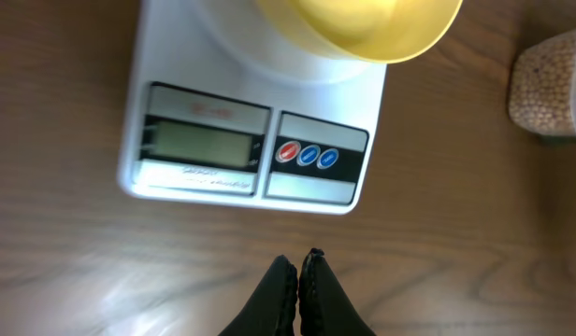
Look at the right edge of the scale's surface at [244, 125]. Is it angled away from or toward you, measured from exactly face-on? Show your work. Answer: Normal (right, down, forward): [0.36, 0.19, -0.91]
Result: Away from me.
